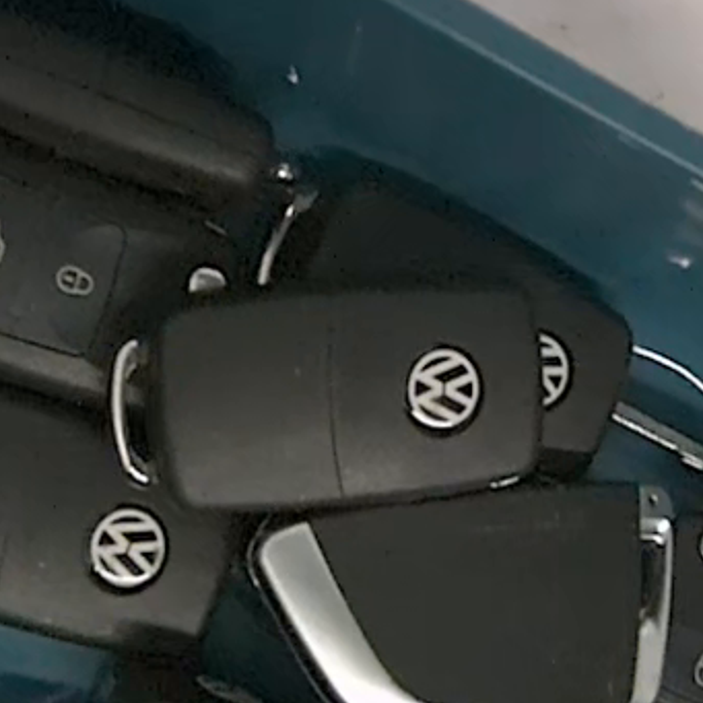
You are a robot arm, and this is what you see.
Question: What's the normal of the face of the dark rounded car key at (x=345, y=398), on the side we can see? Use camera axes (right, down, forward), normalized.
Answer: x=0.26, y=0.02, z=-0.96

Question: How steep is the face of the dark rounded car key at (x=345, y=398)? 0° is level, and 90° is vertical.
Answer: 4 degrees

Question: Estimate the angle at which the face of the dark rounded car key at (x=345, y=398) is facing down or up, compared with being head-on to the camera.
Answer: Down by 3 degrees

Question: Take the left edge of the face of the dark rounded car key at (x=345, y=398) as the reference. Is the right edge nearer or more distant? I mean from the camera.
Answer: More distant

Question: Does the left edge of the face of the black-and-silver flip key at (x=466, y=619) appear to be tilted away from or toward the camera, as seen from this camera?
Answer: Toward

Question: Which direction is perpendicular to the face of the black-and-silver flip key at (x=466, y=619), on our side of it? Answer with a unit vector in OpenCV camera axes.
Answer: x=0.40, y=-0.02, z=-0.91

